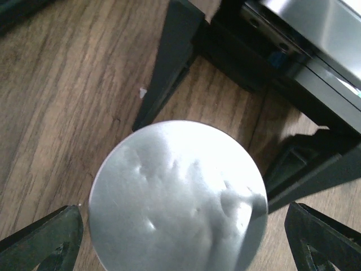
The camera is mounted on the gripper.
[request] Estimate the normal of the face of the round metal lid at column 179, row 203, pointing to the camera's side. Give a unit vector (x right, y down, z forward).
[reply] [0.10, -0.14, -0.99]
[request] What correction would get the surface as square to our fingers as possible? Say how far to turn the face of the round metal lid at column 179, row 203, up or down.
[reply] turn it 32° down
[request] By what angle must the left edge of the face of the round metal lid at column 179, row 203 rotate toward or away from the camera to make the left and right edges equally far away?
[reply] turn it 6° away from the camera
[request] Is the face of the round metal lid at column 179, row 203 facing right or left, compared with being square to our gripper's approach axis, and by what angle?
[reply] 8° right
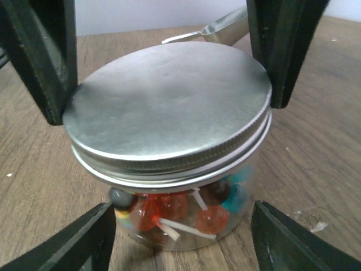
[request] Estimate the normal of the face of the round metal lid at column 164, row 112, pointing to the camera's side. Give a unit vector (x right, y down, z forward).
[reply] [-0.12, -0.70, -0.70]
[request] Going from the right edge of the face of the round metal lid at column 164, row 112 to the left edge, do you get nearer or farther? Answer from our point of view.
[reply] farther
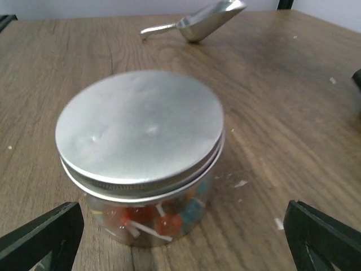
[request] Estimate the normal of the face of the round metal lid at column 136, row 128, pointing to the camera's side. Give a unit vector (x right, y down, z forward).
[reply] [0.01, -0.68, -0.74]
